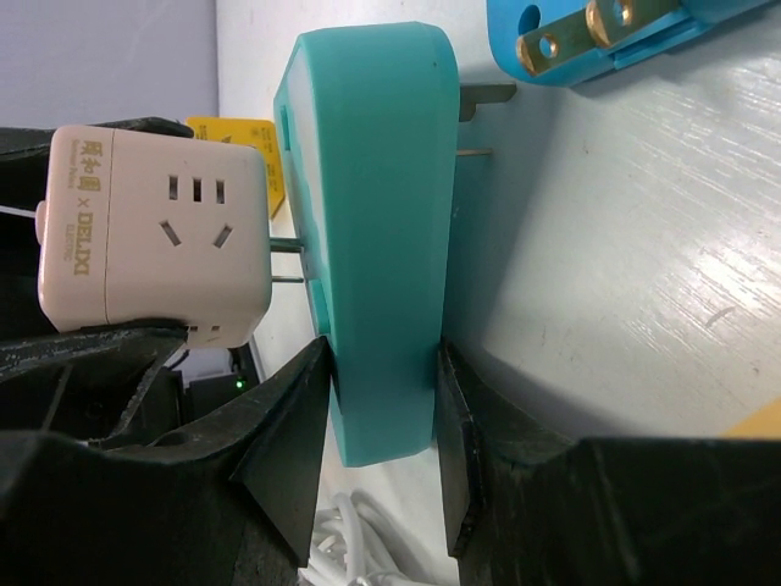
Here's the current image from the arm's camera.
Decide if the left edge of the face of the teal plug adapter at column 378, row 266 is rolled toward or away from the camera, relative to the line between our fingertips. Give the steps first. Normal (right, down, forward): (0.18, 0.58, -0.79)
Line between the fingertips: (1.00, 0.00, -0.03)
Result: Toward the camera.
